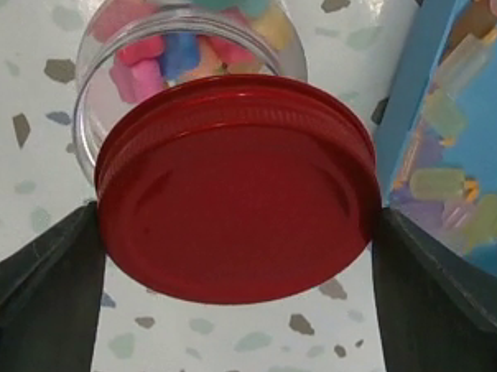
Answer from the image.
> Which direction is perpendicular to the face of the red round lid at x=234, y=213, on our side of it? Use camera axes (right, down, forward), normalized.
[0.11, 0.66, -0.75]
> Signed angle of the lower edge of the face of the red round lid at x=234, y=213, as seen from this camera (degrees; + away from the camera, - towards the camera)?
44
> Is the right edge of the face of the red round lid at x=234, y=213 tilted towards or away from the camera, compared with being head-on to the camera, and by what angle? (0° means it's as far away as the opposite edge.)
Away from the camera by 7°.
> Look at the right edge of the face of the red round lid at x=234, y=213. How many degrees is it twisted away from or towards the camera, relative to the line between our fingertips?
Away from the camera by 6°.
